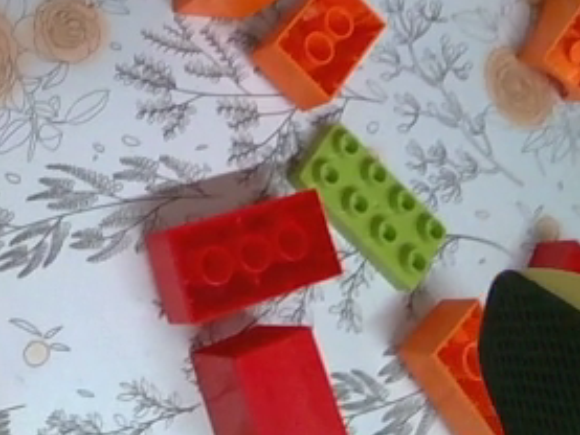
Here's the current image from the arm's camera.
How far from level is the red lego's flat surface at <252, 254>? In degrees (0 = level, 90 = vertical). 2 degrees
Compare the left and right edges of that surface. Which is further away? The right edge
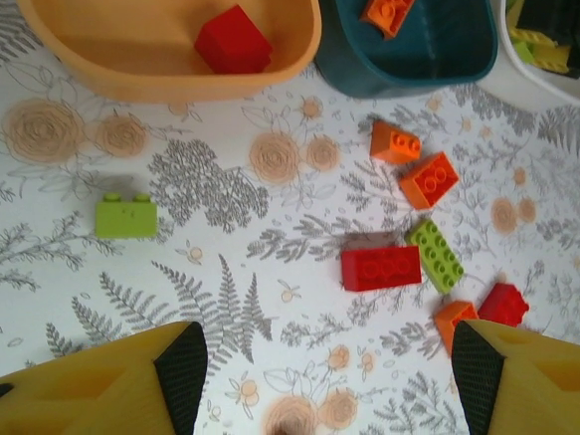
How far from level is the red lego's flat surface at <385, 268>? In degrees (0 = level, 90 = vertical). 1 degree
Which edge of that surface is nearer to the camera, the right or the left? The left edge
